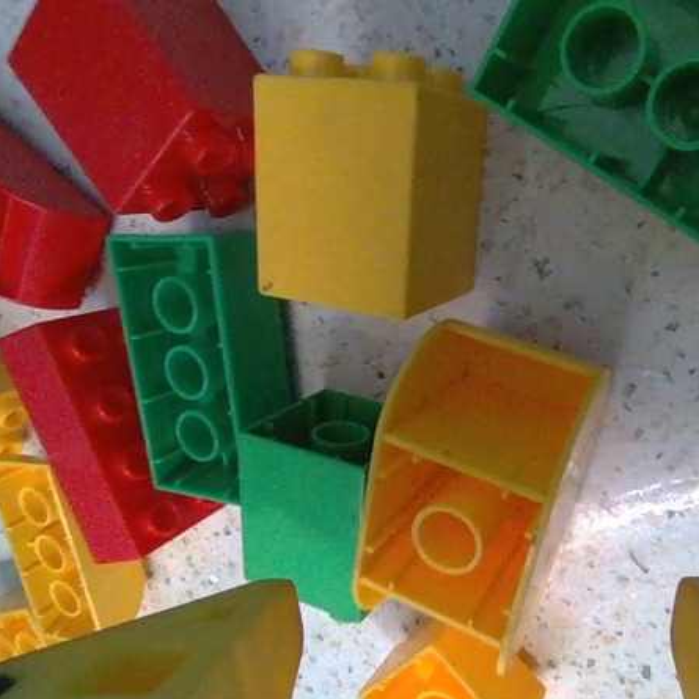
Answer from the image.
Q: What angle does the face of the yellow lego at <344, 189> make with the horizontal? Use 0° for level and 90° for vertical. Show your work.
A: Normal (right, down, forward): x=-0.53, y=0.24, z=-0.81
Up: x=-0.54, y=0.23, z=-0.81
Result: 1°.
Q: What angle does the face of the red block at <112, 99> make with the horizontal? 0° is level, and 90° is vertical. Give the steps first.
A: Normal (right, down, forward): x=-0.54, y=0.25, z=-0.80
Up: x=-0.54, y=0.23, z=-0.81
Result: 1°.
